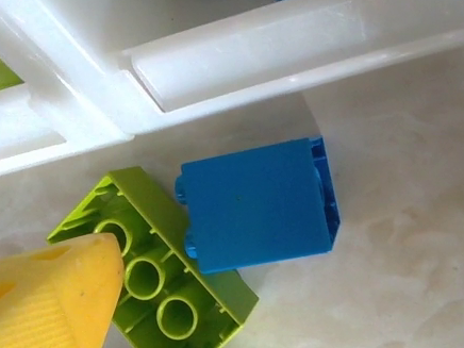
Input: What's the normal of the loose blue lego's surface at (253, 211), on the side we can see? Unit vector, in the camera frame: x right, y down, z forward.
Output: (-0.32, 0.08, -0.94)
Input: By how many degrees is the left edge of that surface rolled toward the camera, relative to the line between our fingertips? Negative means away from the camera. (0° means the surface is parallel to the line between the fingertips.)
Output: -8
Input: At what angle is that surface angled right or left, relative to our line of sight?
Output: 16° left.
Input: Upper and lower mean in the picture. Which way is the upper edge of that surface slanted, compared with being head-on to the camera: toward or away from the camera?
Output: Toward.
